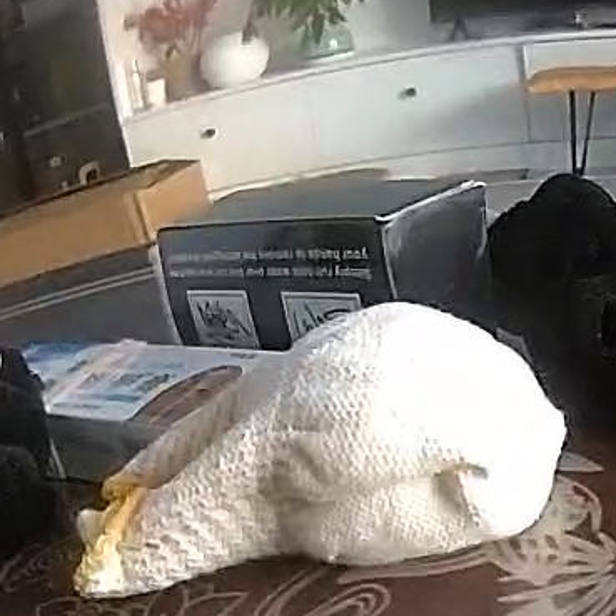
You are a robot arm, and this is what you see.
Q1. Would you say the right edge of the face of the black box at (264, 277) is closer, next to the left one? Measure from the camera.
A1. Yes

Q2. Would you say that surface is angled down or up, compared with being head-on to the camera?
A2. Down

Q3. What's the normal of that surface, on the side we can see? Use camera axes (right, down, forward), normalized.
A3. [-0.75, 0.28, -0.60]

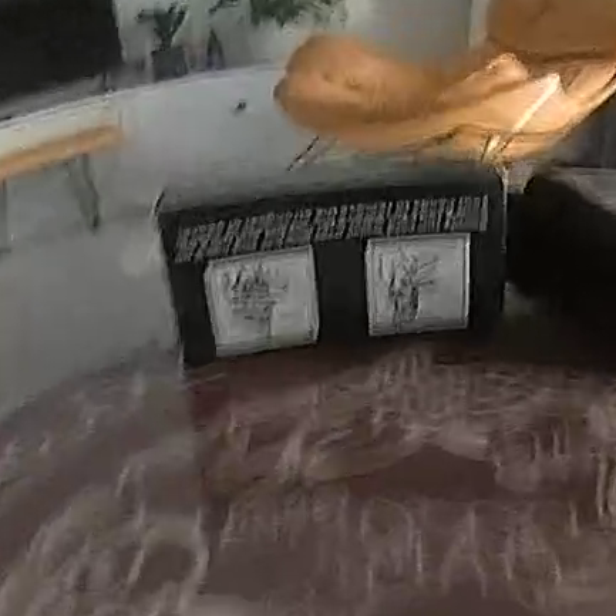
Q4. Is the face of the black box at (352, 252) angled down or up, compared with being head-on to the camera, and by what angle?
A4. 7° down

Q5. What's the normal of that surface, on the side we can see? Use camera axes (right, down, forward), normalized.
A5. [0.12, 0.17, -0.98]

